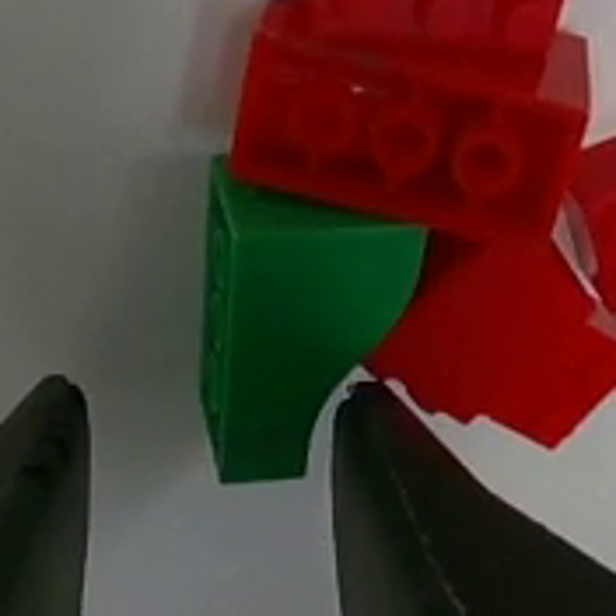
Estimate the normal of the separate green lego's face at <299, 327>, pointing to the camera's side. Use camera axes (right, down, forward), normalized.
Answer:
[0.20, 0.60, -0.78]
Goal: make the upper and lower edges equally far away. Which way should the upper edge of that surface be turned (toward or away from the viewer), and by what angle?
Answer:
turn it 38 degrees away from the viewer
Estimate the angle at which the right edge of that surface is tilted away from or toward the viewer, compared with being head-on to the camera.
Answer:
14 degrees away from the viewer
